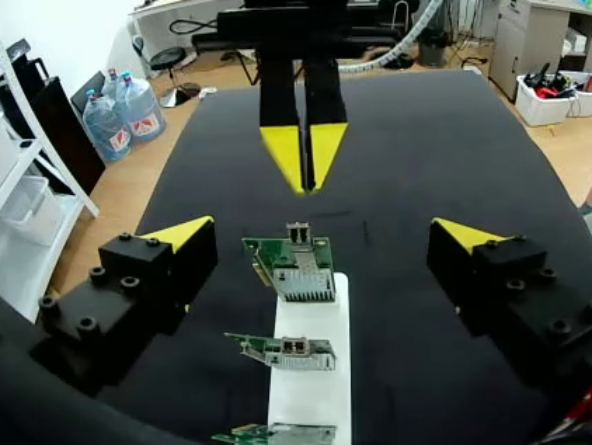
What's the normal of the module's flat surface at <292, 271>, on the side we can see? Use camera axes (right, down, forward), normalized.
[-0.07, 0.79, -0.61]
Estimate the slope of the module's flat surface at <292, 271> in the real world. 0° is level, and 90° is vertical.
86°.
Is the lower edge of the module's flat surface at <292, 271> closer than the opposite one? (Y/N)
N
